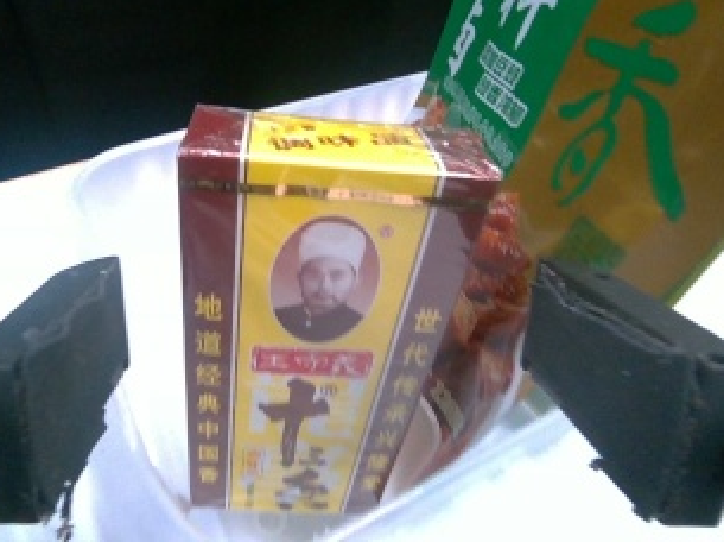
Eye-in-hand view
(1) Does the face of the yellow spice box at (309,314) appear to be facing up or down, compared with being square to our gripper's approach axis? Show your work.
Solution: Normal (right, down, forward): [0.13, 0.58, -0.81]
Fingers: [-0.15, -0.32, 0.93]
Result: Down.
